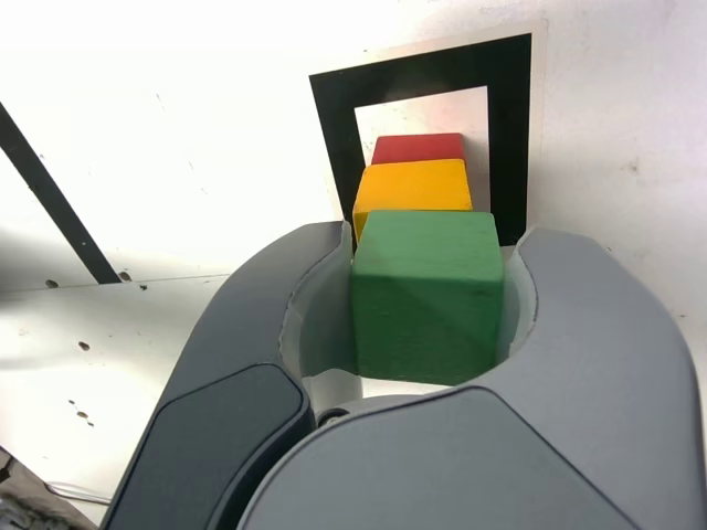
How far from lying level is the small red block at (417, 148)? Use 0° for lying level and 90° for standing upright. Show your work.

Ends: right (464, 145); left (371, 151)
Axis, left to right (right, down, forward): x=0.99, y=-0.03, z=-0.12
Up: x=-0.14, y=0.60, z=-0.79
Result: 3°

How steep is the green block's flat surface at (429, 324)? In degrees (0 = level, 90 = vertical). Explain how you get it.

Normal (right, down, forward): x=-0.22, y=0.43, z=-0.88
Up: x=-0.14, y=0.60, z=-0.79
Result: 12°

